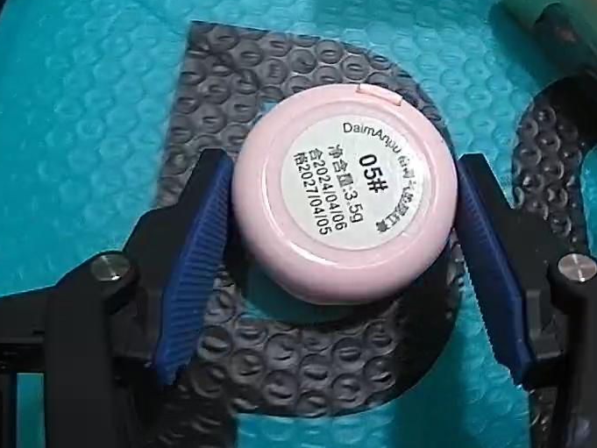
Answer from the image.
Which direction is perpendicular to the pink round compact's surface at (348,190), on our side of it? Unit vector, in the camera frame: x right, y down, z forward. [-0.06, -0.26, -0.96]
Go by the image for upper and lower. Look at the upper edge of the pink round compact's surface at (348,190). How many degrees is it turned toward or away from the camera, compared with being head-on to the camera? away by 19°
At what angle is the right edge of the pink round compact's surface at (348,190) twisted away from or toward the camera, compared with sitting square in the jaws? 0°
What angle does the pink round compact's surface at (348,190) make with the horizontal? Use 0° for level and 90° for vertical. 8°
